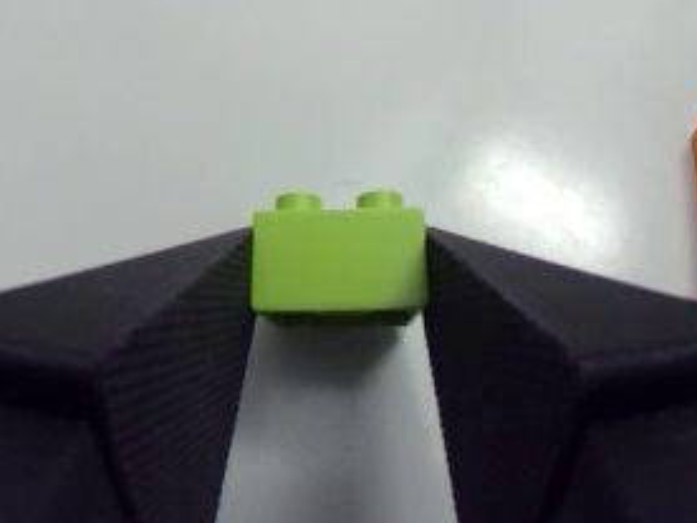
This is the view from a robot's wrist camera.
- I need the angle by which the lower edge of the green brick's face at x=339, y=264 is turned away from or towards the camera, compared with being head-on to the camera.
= 7° towards the camera
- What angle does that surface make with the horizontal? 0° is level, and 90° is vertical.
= 19°
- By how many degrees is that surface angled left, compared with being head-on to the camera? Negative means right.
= 2
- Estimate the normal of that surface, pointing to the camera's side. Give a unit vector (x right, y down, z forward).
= (-0.02, -0.12, -0.99)
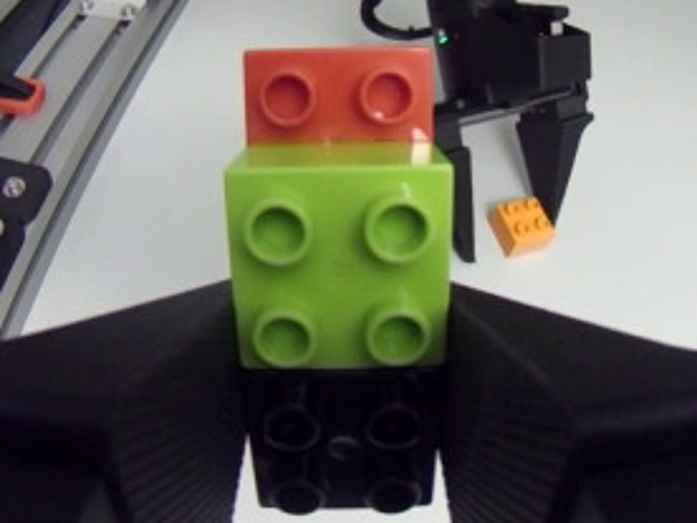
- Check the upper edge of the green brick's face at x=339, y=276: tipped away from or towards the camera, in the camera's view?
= Towards the camera
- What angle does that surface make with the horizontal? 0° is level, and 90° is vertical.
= 54°
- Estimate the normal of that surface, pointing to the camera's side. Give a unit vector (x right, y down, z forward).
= (0.03, 0.40, -0.92)
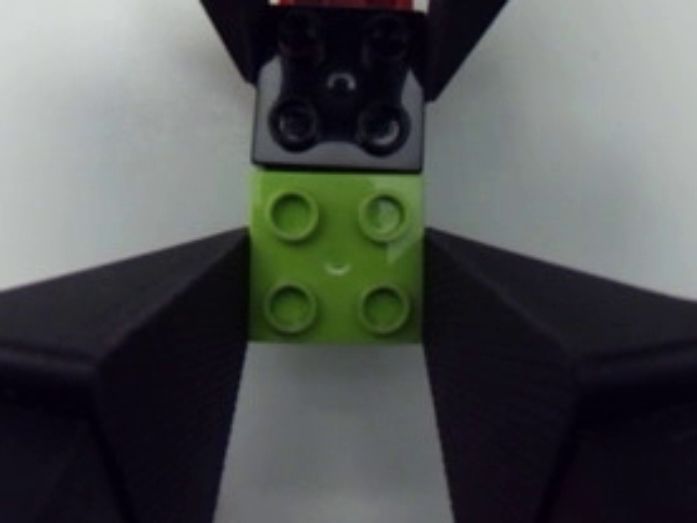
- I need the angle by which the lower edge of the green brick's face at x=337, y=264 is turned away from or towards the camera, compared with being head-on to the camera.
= 3° away from the camera
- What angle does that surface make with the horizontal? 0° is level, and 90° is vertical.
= 1°
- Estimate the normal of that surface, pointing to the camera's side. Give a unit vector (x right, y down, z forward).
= (0.09, 0.05, -1.00)
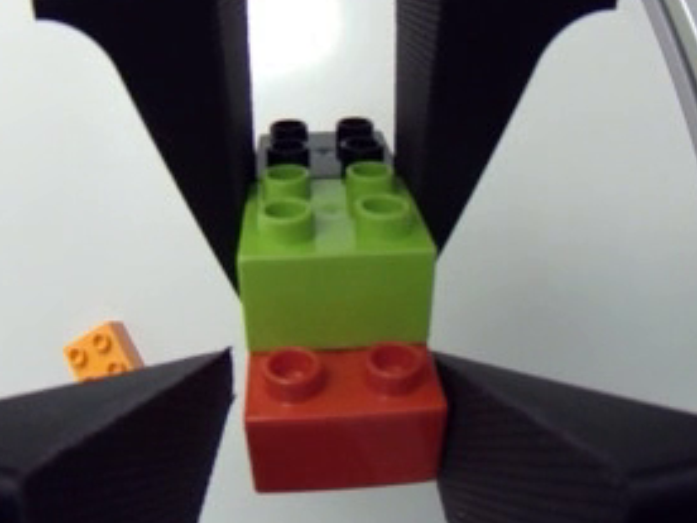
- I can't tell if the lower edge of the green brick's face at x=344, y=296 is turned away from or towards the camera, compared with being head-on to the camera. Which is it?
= Away from the camera
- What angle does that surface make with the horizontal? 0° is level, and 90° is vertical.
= 34°
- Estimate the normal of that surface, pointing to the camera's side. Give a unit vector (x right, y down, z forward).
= (0.11, 0.47, -0.88)
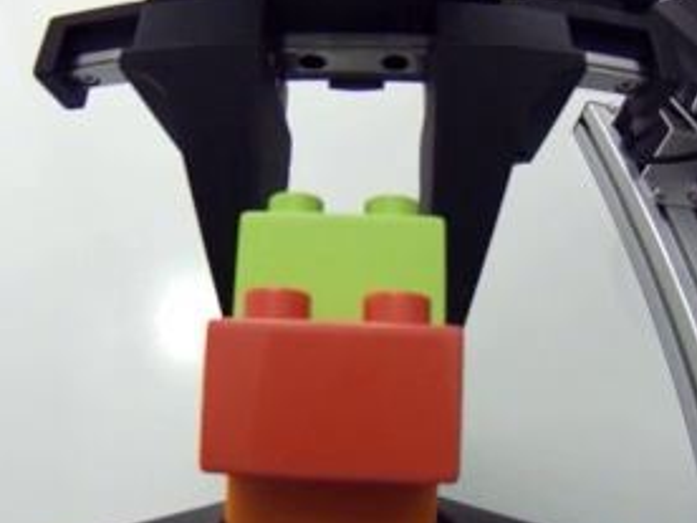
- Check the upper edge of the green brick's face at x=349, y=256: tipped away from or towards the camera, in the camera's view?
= Away from the camera
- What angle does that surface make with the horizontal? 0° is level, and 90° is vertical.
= 25°
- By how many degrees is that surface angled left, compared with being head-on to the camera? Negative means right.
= 0
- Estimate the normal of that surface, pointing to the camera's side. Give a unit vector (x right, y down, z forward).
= (0.00, -0.19, -0.98)
